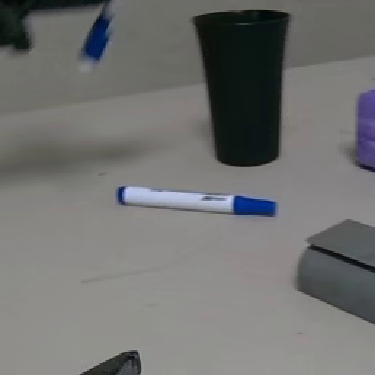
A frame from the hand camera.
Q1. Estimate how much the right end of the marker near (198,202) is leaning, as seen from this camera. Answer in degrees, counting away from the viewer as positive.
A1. -21

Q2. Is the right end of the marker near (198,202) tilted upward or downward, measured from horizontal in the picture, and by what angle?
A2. 5° downward

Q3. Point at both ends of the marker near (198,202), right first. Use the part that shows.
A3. (275,208) and (118,195)

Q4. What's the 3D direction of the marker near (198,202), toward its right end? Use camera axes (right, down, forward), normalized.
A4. x=0.93, y=0.06, z=-0.37

